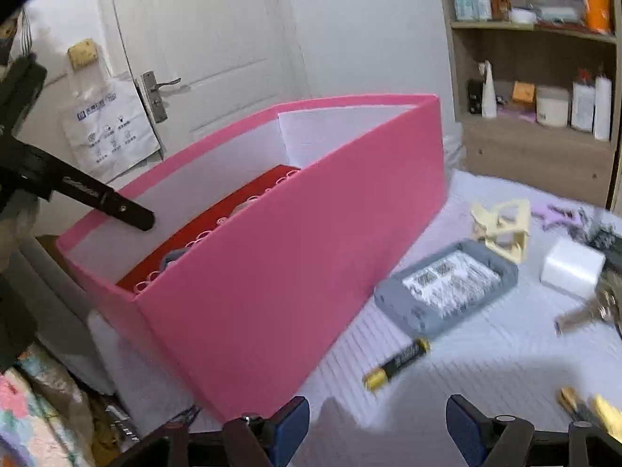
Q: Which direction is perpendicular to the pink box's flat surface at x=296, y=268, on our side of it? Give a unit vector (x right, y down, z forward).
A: [0.75, 0.13, -0.64]
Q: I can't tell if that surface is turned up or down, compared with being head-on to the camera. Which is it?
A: down
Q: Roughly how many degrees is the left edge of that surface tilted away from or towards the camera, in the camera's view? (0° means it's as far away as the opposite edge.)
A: towards by 48 degrees
